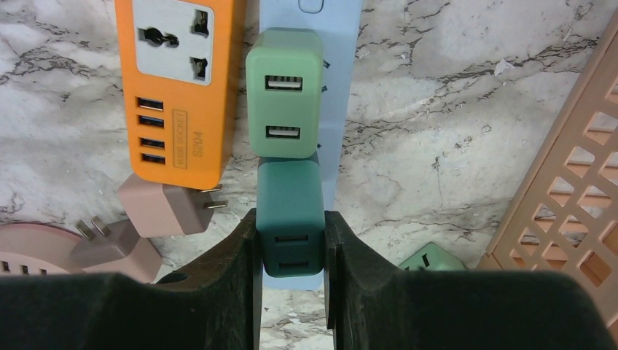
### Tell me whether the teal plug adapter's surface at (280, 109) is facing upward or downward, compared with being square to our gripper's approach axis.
up

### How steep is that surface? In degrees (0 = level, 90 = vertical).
1 degree

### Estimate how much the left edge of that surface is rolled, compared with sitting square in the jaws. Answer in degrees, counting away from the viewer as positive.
-1

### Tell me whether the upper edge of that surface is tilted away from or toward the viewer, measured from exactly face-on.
toward

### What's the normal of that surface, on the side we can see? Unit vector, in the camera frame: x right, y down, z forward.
x=0.02, y=0.53, z=-0.85

